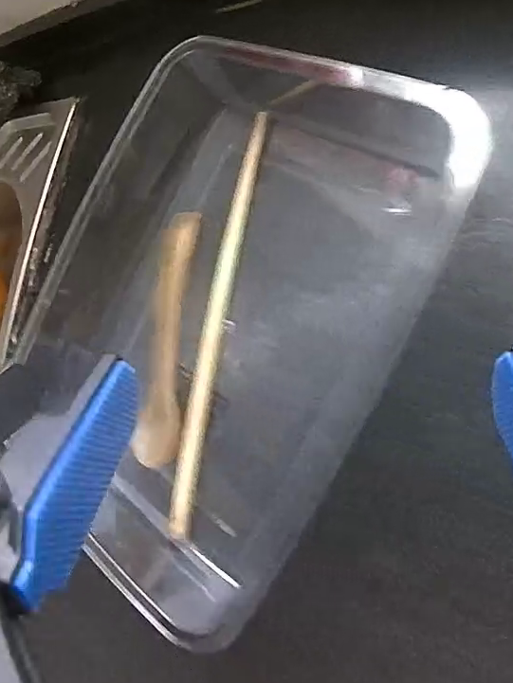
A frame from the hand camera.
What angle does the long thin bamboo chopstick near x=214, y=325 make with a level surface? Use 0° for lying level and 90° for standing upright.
1°
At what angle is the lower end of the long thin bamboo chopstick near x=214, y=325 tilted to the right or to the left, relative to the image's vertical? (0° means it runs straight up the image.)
12° to the left
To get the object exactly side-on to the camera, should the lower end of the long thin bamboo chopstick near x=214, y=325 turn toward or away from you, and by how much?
Turn it 6° away from me
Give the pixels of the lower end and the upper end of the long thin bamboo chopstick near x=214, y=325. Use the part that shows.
x=175, y=539 and x=262, y=111
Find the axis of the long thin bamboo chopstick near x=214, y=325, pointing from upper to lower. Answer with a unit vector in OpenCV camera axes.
x=-0.19, y=0.98, z=-0.08
